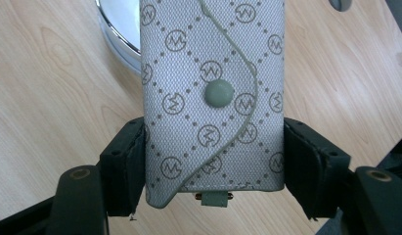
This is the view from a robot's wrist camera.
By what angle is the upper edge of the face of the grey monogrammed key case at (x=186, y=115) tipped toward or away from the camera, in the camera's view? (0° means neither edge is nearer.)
3° toward.
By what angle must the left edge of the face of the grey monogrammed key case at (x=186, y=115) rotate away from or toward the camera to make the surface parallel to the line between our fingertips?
Turn it 1° away from the camera.
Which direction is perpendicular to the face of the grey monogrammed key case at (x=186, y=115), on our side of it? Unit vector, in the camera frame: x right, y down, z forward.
(0.05, 0.07, -1.00)
